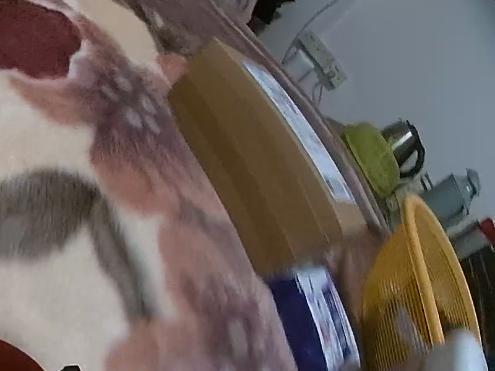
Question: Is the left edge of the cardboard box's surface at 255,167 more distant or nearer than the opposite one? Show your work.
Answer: Normal (right, down, forward): (-0.46, -0.05, -0.89)
Result: more distant

